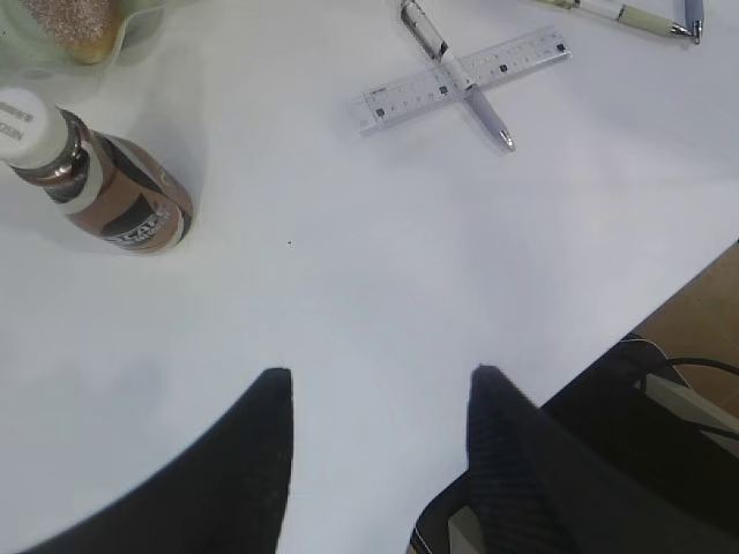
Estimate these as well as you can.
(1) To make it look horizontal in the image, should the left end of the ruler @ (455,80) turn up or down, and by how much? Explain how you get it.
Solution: Ends: left (352,118); right (567,38)
Result: turn it 20° up
